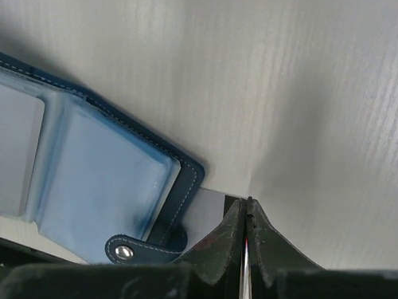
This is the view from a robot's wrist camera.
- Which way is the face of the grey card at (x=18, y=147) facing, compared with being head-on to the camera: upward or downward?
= Downward
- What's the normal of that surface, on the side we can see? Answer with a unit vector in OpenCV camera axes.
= x=-0.05, y=0.53, z=-0.85
